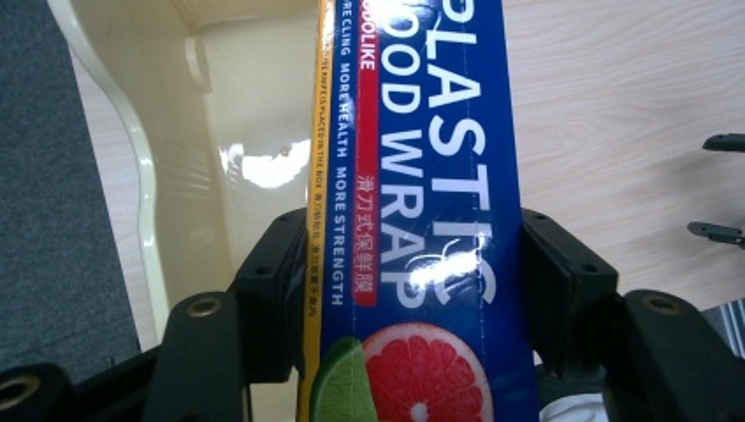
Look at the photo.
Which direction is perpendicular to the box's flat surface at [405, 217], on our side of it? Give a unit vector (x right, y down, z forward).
(0.08, -0.27, -0.96)

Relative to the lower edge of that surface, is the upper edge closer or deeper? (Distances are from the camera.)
Deeper

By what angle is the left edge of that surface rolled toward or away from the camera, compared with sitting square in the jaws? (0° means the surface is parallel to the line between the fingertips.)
5° toward the camera

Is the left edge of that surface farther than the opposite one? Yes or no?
No

